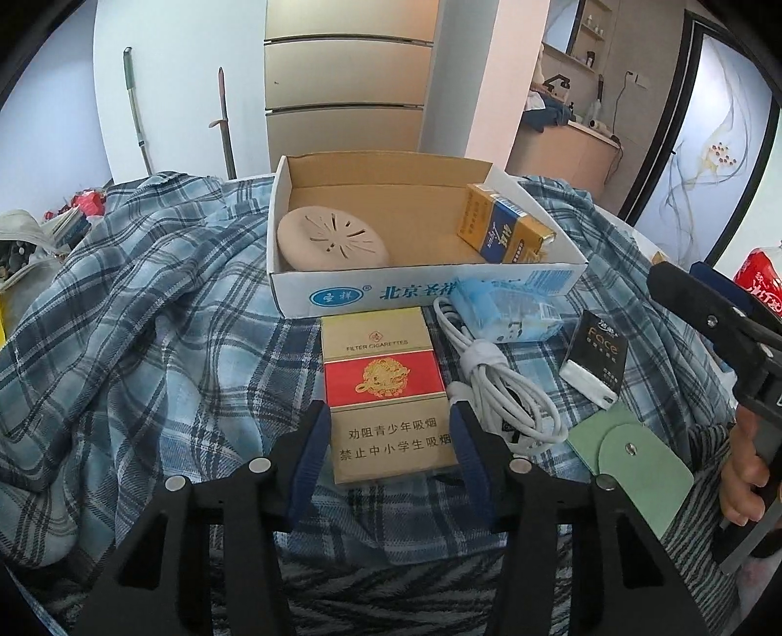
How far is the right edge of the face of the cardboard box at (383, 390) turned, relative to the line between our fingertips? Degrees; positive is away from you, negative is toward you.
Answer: 0
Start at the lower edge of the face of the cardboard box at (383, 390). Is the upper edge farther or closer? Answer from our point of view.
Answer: farther
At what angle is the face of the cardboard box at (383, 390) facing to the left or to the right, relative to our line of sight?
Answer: left by 1°
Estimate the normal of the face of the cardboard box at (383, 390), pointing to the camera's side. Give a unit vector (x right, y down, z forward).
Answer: [0.01, -0.65, -0.76]
